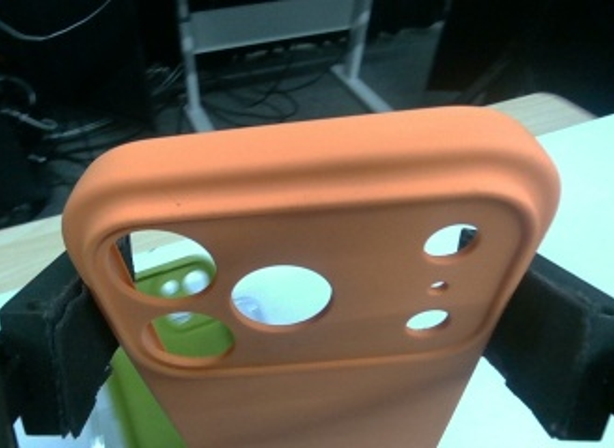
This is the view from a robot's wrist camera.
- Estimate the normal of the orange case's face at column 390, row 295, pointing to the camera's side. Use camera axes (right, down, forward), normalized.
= (0.09, 0.62, -0.78)
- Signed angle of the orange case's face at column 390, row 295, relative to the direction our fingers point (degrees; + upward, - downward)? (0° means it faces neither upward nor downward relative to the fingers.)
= -21
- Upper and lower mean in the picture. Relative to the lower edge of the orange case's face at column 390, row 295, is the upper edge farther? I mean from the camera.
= no
